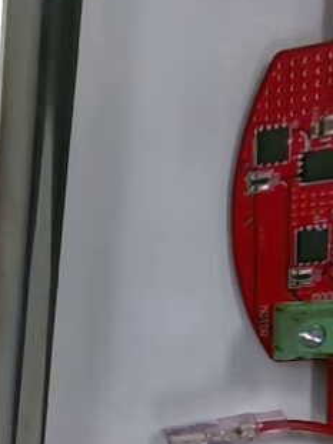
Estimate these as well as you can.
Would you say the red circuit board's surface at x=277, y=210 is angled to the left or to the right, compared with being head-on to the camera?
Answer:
Right
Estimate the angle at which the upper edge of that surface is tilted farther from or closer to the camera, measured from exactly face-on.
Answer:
7 degrees farther
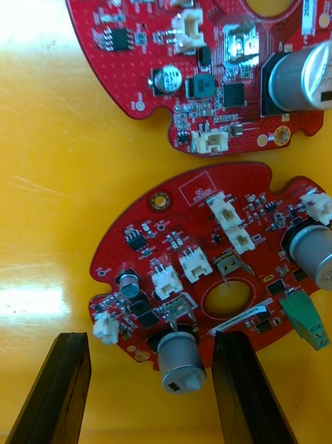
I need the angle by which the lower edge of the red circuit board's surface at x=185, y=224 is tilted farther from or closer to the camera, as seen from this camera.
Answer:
29 degrees farther
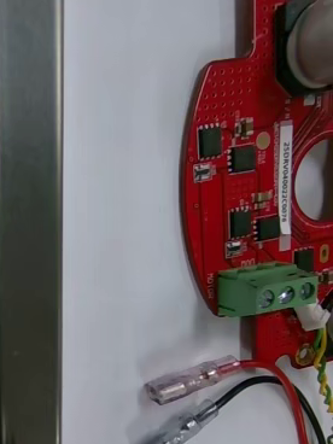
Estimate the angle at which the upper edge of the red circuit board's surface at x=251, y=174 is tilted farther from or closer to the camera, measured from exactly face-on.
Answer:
4 degrees farther
